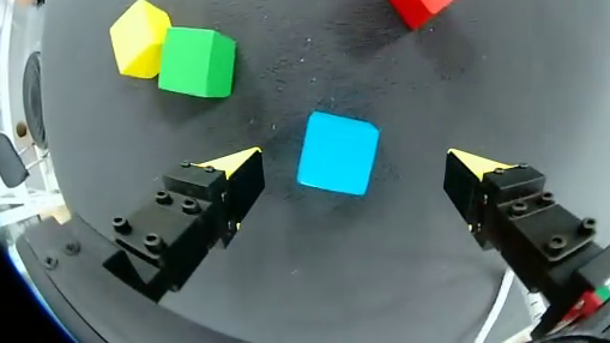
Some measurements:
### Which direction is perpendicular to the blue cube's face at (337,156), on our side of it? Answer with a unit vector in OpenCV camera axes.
(-0.08, 0.29, -0.96)

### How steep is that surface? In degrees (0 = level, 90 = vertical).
1°.

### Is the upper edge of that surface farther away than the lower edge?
No.

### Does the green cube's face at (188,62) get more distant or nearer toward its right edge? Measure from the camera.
Nearer.

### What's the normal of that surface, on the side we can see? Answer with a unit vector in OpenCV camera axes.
(-0.08, 0.29, -0.95)

